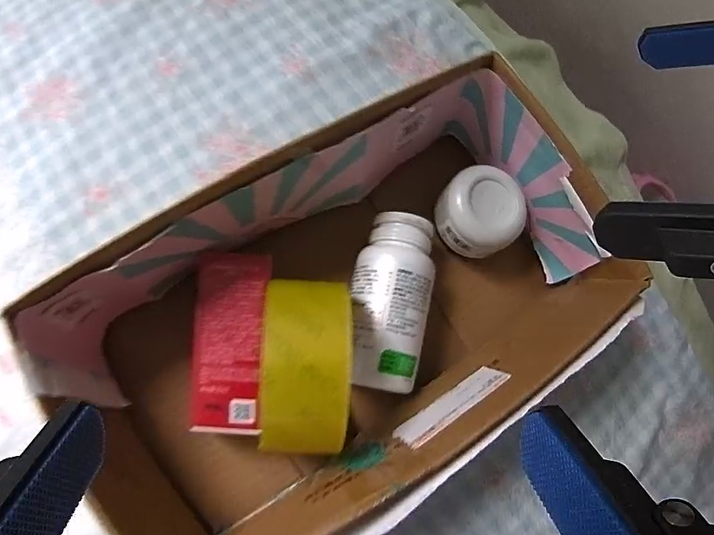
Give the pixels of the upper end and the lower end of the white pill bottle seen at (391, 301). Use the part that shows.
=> (399, 212) and (381, 390)
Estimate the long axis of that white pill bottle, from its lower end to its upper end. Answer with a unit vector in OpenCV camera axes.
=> (0.11, -0.95, 0.30)
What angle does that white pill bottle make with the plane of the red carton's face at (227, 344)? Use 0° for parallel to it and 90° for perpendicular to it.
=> 2 degrees
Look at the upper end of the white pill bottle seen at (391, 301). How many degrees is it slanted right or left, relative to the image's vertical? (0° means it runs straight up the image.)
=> right by 6 degrees
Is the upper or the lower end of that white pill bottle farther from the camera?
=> upper
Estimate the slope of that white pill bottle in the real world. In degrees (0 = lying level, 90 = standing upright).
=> 5 degrees
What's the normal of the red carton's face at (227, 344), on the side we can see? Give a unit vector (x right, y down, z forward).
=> (0.15, -0.24, -0.96)
